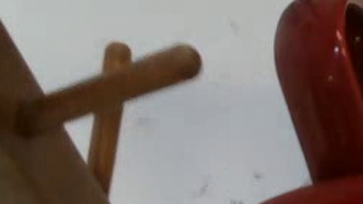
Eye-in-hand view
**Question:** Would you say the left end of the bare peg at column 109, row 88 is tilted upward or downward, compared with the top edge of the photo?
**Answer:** Down.

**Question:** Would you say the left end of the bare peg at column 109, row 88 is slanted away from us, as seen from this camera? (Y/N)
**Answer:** Y

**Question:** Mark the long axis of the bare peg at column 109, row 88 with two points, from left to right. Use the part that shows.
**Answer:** column 12, row 123 and column 200, row 56

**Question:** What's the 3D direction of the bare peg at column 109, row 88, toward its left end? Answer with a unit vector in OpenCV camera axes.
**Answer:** x=-0.68, y=0.25, z=0.69

